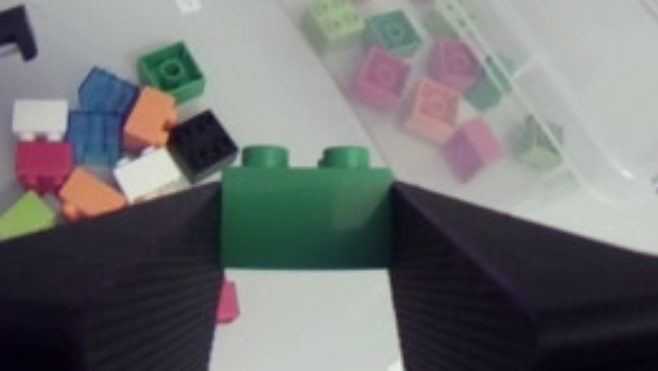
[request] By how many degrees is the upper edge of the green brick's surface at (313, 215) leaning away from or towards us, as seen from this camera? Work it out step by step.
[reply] Normal (right, down, forward): x=-0.01, y=0.18, z=-0.98
Result: 13 deg towards
